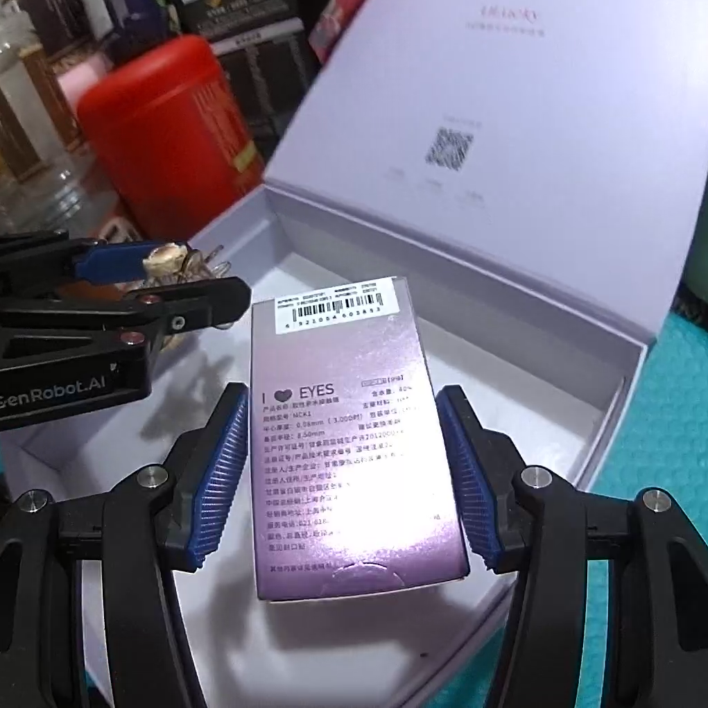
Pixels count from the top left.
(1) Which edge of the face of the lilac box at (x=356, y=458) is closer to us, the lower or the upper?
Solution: the lower edge
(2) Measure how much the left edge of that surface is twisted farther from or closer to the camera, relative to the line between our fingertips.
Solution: 7 deg farther from the camera
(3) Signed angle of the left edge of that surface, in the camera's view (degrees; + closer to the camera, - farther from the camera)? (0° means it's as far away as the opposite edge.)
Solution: -5
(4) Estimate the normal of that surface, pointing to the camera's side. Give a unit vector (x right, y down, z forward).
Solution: [-0.09, -0.48, -0.87]
